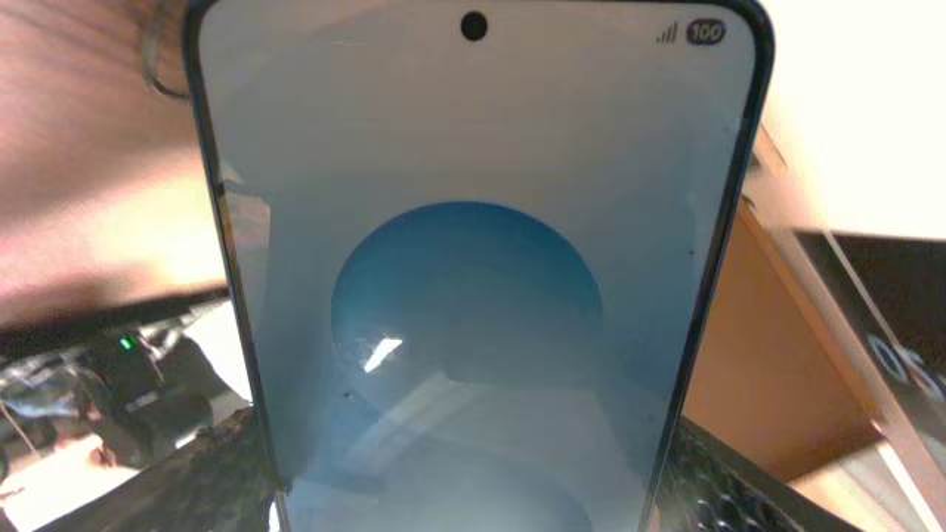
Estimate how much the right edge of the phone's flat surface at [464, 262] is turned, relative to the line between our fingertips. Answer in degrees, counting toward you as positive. 1
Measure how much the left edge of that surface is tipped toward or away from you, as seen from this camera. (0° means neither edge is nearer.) 2° away from me.
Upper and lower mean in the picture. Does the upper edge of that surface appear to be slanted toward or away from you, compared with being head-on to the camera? Toward me.
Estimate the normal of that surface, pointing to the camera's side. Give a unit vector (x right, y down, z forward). [-0.02, 0.41, -0.91]
